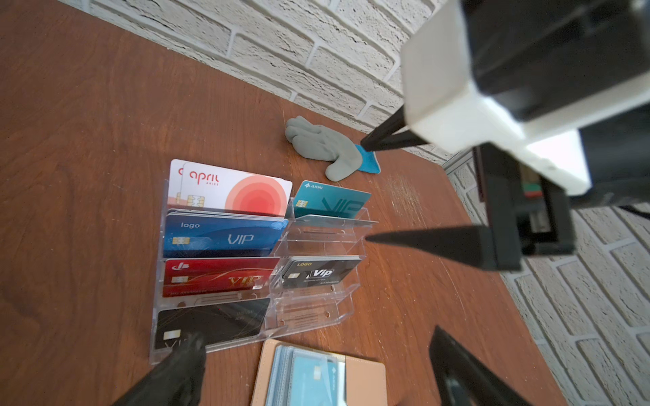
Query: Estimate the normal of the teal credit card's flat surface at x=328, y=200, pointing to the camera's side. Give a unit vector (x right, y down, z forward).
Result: [0.47, 0.46, -0.75]
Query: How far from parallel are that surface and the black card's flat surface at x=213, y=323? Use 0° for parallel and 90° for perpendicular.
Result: 1°
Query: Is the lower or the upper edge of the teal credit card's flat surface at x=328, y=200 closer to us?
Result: the upper edge
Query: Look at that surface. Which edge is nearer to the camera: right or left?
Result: the left edge
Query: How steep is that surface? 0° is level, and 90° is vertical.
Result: 59°
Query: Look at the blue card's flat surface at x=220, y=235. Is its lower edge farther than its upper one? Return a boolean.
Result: true
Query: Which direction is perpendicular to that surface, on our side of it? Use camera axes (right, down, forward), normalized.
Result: [0.34, 0.71, -0.61]
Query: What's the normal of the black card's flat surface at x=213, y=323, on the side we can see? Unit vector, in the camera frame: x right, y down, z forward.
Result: [0.46, 0.47, -0.75]
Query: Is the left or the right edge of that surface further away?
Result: the right edge
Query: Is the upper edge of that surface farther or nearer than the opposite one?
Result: nearer
